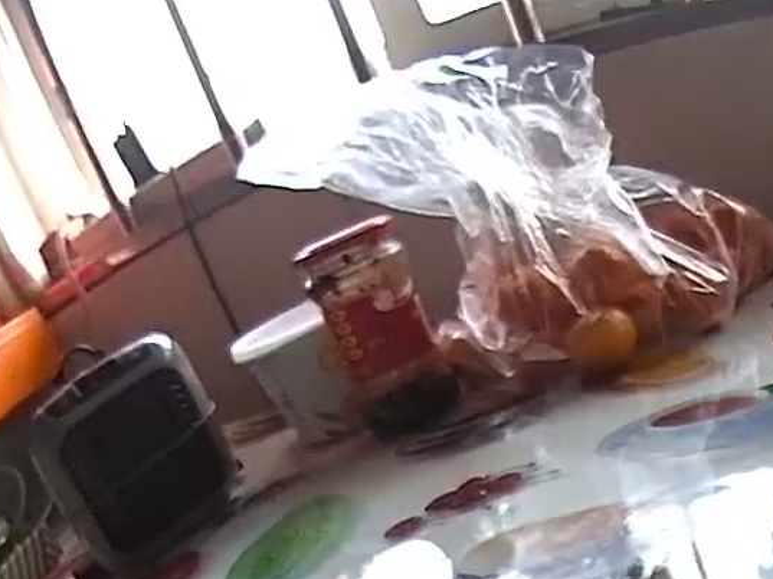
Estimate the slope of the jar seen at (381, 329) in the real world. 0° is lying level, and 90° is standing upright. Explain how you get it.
Ends: upper (343, 229); lower (419, 430)
Axis, lower to upper (right, down, forward): [-0.35, -0.93, -0.14]
Up: [-0.41, -0.90, -0.14]
Result: 86°.
